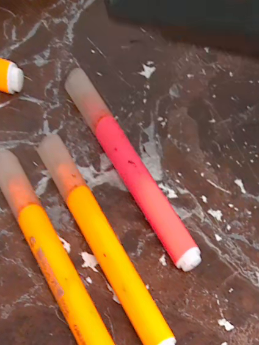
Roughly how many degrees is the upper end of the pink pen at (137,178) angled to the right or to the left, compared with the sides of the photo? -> Left by 32 degrees
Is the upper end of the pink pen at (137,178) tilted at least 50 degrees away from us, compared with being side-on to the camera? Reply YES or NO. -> NO
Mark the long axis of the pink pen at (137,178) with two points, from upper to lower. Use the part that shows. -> (70,72) and (194,268)
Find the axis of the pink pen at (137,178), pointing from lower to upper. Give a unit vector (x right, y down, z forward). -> (-0.50, -0.70, 0.51)
